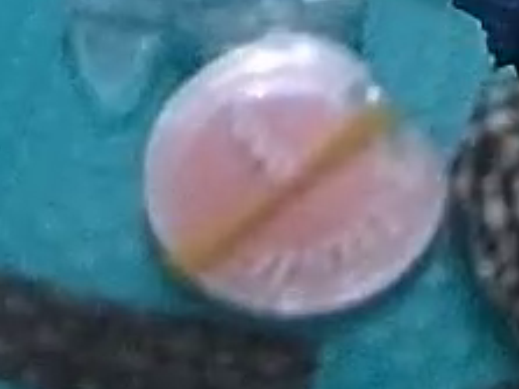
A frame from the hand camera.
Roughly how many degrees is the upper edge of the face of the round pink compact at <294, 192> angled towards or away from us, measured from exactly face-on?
8 degrees away.

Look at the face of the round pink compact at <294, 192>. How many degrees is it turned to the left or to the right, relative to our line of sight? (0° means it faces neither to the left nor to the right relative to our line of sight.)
2 degrees left.

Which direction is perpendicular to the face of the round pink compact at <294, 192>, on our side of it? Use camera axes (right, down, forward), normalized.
[-0.05, -0.14, -0.99]

